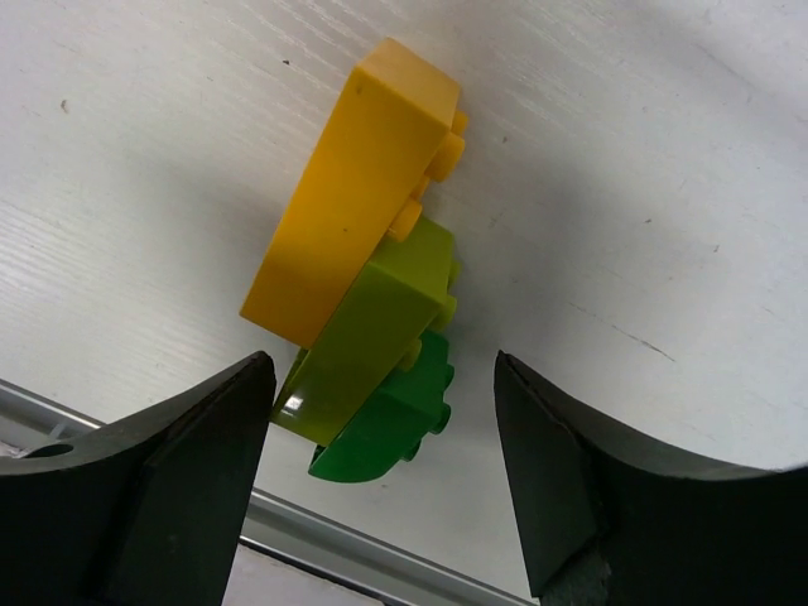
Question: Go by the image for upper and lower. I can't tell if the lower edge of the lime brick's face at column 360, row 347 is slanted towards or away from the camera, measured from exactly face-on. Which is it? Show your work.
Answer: Normal (right, down, forward): [-0.09, 0.59, -0.81]
Result: away from the camera

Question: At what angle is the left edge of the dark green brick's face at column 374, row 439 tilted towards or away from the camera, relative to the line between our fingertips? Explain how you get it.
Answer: Normal (right, down, forward): [-0.09, 0.58, -0.81]
Line between the fingertips: [1.00, 0.01, 0.00]
Result: away from the camera by 5°

